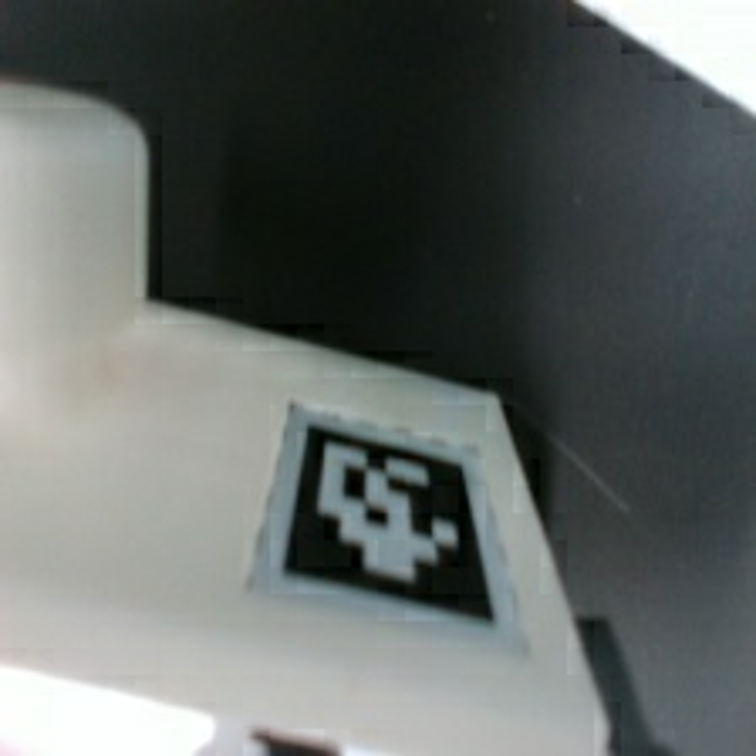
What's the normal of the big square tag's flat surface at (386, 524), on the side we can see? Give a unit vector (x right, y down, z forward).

x=0.16, y=-0.92, z=-0.35

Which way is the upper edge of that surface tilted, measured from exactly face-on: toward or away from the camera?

Away

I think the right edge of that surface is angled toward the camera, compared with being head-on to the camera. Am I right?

No

